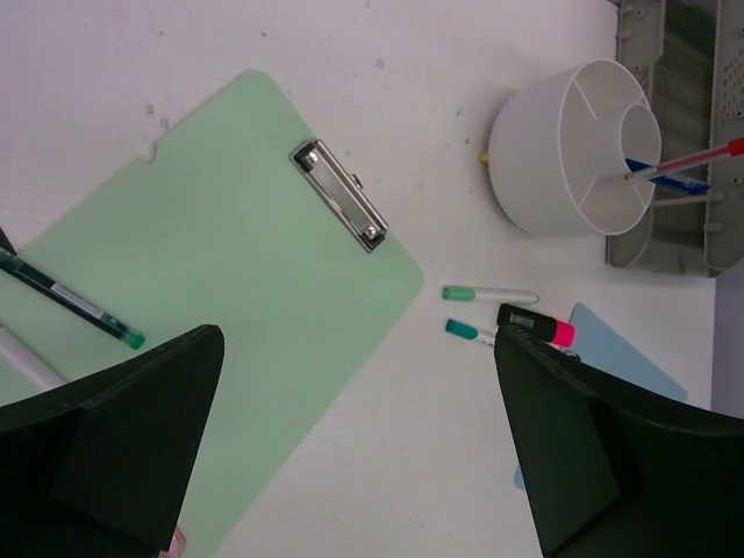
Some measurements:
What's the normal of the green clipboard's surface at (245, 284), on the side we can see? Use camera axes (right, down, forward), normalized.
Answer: (0.52, 0.02, -0.85)
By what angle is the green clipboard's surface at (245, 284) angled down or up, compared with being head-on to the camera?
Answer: 2 deg down
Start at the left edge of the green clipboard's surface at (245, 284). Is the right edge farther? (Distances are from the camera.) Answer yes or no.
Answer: yes
